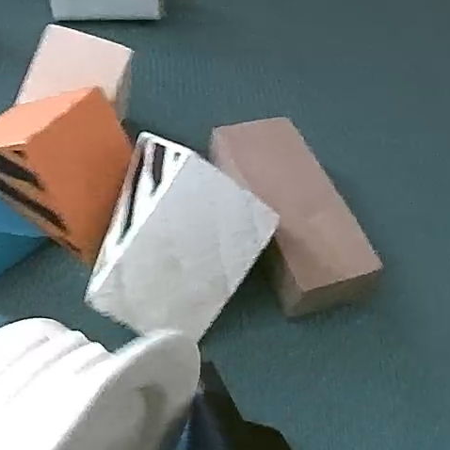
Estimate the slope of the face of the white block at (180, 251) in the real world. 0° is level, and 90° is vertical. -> 48°
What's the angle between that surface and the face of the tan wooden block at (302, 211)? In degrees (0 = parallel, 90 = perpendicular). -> 46°
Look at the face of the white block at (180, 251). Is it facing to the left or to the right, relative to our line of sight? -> Right
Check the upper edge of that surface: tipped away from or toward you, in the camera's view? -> Toward
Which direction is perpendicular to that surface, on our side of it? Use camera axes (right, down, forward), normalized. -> x=0.34, y=0.18, z=-0.92
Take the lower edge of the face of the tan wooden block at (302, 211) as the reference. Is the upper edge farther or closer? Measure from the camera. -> Farther
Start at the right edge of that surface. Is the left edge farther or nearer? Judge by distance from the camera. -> Nearer
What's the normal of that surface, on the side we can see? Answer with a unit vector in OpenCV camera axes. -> x=0.18, y=-0.58, z=-0.79
